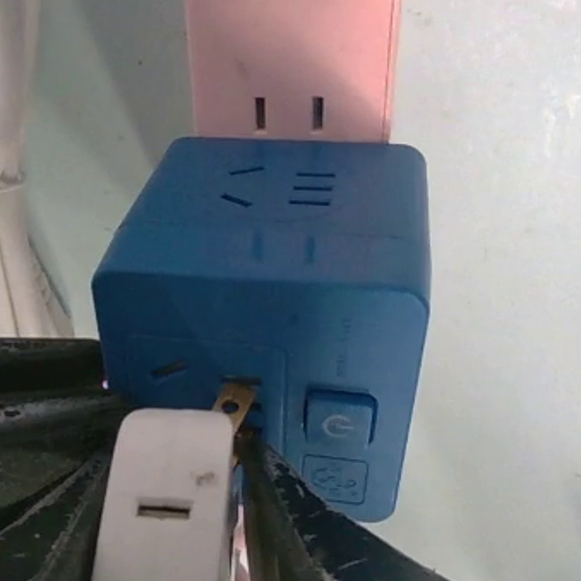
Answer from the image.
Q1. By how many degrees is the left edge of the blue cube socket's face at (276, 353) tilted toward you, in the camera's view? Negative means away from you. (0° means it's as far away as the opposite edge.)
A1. -8

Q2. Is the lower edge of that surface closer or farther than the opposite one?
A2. farther

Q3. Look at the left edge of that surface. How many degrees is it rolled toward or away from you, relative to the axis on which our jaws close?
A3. away by 12 degrees

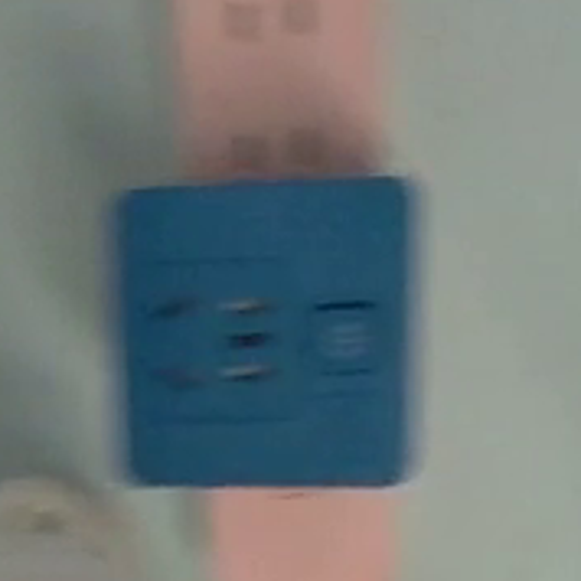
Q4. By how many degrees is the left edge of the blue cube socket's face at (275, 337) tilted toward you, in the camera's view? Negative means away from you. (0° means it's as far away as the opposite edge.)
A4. -7

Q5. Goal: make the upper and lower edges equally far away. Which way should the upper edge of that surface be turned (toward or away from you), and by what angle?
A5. turn it away from me by 7 degrees

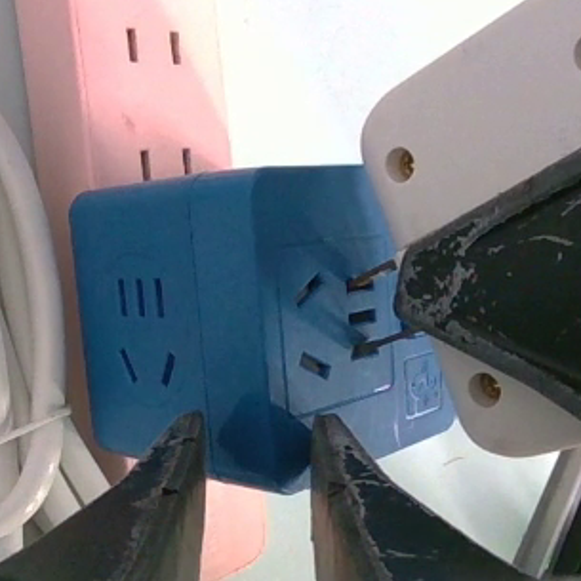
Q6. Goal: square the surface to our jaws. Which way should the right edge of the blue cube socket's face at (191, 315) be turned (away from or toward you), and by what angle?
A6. turn it away from me by 43 degrees

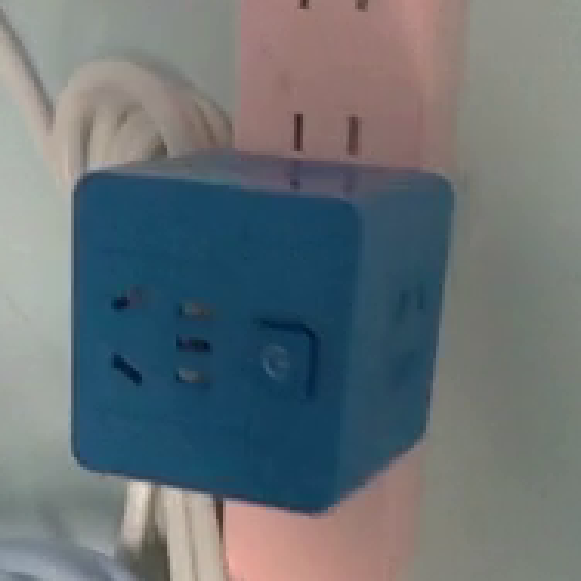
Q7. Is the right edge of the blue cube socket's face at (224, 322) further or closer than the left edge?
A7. closer

